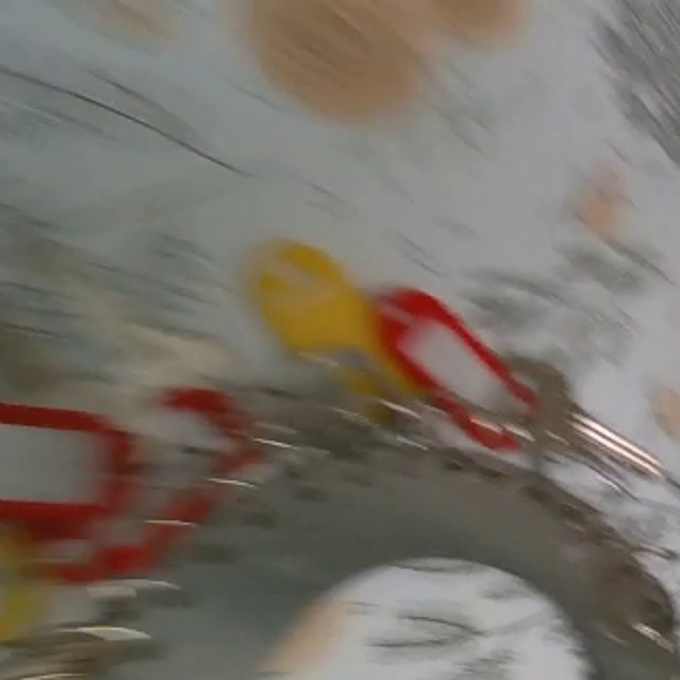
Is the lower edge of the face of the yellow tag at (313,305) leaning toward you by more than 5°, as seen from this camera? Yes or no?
yes

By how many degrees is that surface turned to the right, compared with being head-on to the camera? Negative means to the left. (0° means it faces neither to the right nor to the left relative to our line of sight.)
10

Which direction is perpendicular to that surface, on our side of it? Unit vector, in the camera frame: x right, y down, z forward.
[0.19, -0.30, -0.94]

